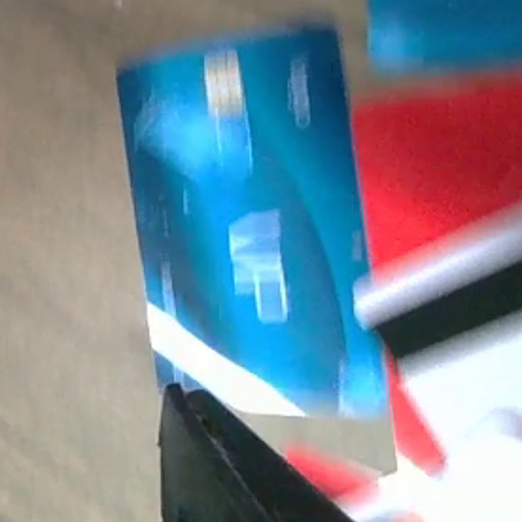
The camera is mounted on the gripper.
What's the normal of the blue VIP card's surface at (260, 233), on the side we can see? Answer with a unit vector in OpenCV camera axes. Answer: (-0.29, 0.17, -0.94)
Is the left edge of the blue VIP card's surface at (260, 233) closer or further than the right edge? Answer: Further
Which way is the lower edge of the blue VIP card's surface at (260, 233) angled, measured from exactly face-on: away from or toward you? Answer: Away
